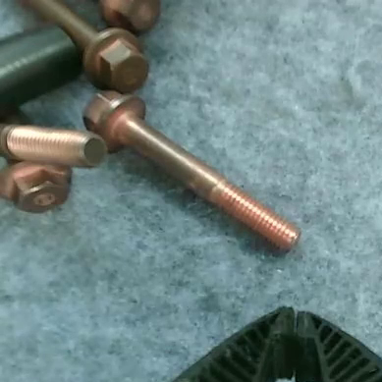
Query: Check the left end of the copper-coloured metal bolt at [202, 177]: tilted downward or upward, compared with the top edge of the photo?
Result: Upward
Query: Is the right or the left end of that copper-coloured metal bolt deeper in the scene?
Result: The left end
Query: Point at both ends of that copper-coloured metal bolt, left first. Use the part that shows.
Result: [92, 100] and [295, 243]
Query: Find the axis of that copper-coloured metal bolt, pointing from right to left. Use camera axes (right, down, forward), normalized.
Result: (-0.78, -0.57, 0.27)
